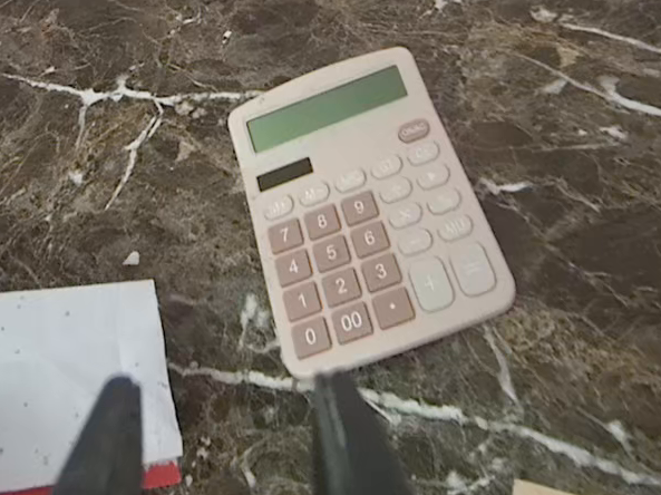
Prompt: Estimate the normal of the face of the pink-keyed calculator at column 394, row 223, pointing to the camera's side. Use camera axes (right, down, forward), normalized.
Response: x=-0.19, y=-0.38, z=-0.90

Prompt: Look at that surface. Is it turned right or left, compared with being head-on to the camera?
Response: left

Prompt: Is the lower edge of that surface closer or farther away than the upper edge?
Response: closer

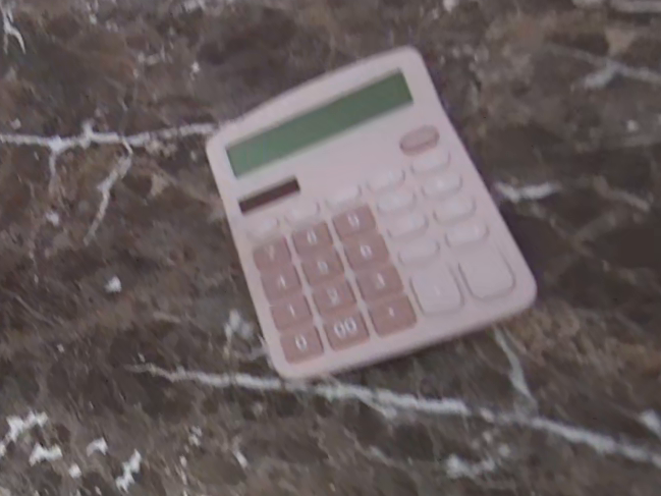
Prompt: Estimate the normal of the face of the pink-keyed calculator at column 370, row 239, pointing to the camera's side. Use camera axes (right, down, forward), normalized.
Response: x=-0.12, y=-0.44, z=-0.89

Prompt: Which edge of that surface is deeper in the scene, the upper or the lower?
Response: upper

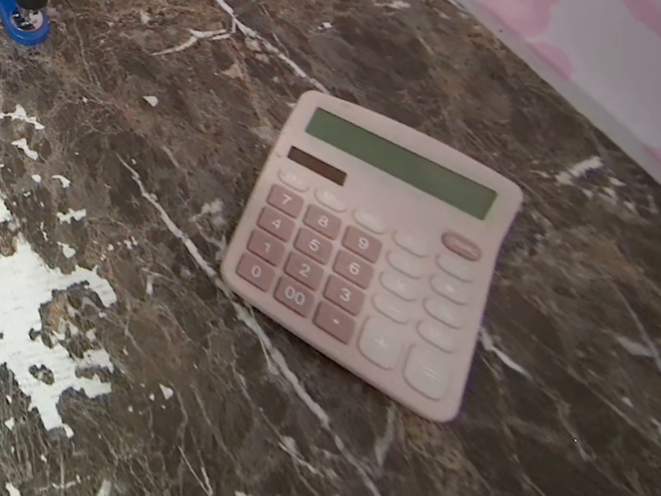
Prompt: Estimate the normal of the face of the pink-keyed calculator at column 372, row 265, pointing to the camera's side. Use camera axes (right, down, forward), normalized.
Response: x=0.40, y=-0.28, z=-0.87

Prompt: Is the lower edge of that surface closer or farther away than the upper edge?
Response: closer

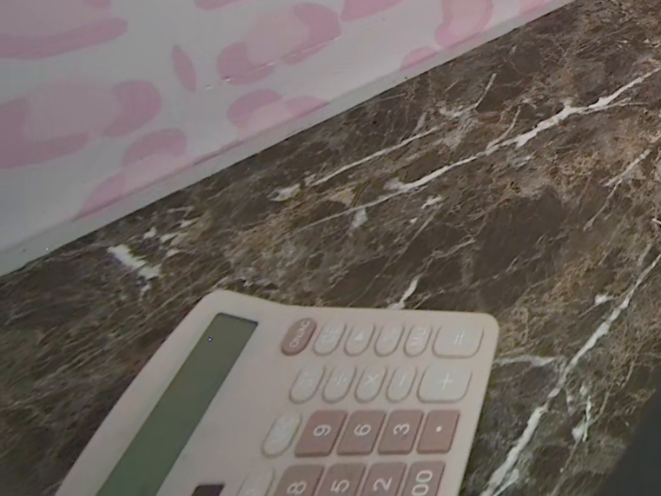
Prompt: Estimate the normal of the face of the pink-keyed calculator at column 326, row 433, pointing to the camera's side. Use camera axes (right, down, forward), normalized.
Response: x=-0.12, y=-0.60, z=-0.79

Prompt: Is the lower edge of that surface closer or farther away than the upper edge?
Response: closer

